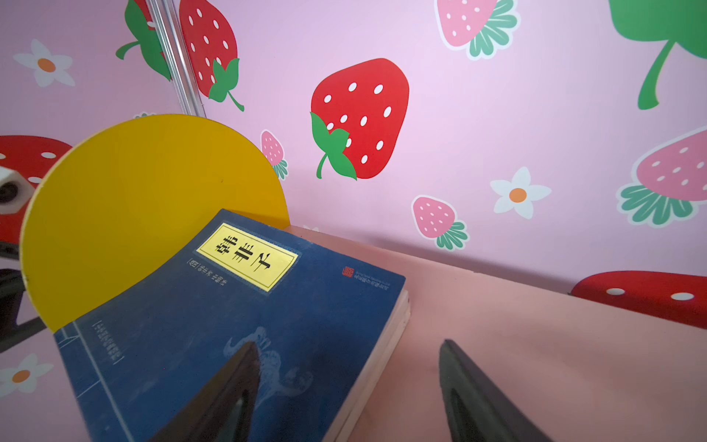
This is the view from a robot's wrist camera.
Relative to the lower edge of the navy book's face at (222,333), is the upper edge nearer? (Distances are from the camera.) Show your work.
Normal (right, down, forward): x=-0.14, y=-0.83, z=-0.54
Result: No.
